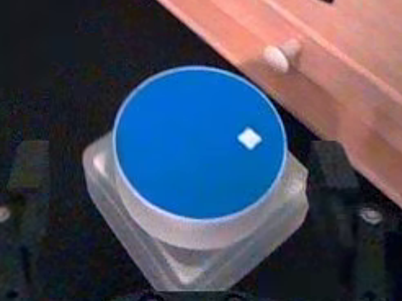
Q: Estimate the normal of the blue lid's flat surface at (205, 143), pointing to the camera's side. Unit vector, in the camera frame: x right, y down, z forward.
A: x=0.03, y=-0.49, z=-0.87
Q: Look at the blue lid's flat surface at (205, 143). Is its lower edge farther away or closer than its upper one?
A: closer
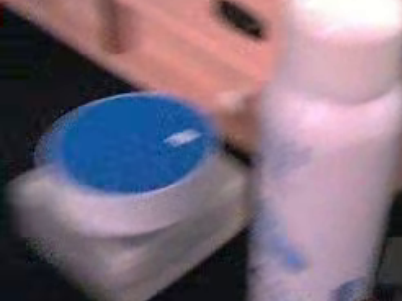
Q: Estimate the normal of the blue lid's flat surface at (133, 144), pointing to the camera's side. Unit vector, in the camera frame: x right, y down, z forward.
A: x=-0.05, y=-0.70, z=-0.71
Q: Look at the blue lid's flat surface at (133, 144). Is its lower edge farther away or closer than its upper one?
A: closer
